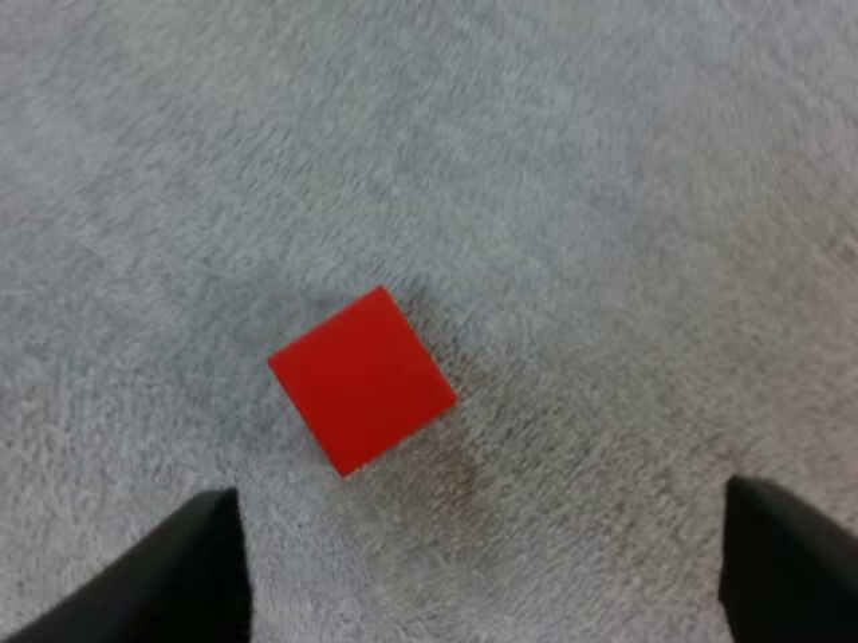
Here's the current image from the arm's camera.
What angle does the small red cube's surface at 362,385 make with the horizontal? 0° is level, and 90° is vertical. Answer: 4°
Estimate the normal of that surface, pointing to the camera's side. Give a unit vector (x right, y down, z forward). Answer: x=-0.01, y=-0.18, z=-0.98
